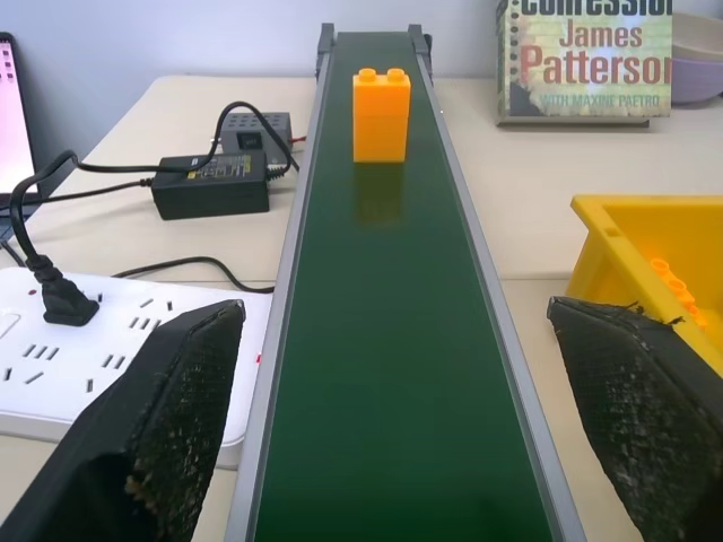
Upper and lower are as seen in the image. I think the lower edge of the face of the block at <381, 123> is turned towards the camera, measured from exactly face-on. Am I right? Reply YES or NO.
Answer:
NO
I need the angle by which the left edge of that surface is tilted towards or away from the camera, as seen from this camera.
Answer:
2 deg towards the camera
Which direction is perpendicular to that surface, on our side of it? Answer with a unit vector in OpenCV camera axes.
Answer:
(-0.01, 0.68, -0.73)
